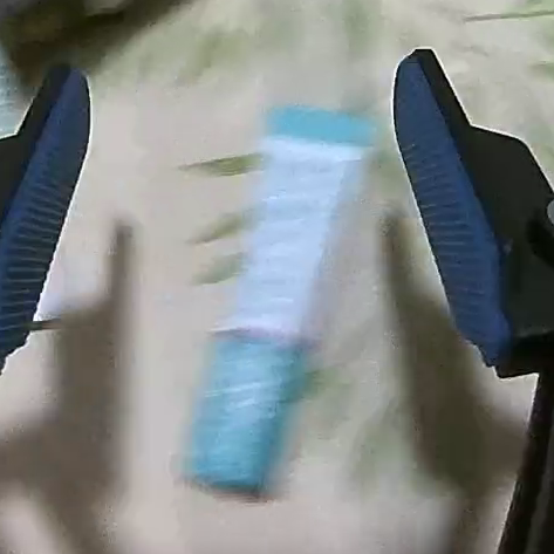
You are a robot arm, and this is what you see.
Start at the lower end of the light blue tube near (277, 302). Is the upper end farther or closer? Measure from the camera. Farther.
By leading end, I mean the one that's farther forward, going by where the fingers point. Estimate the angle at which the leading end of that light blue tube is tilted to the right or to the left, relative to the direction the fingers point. 18 deg right.
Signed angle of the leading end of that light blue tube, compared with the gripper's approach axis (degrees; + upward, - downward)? 26
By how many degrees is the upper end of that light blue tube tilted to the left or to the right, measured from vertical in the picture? 16 deg right.
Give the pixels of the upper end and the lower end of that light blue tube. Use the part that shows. (330, 108) and (217, 491)
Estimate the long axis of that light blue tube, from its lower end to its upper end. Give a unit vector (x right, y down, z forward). (0.25, -0.91, 0.32)
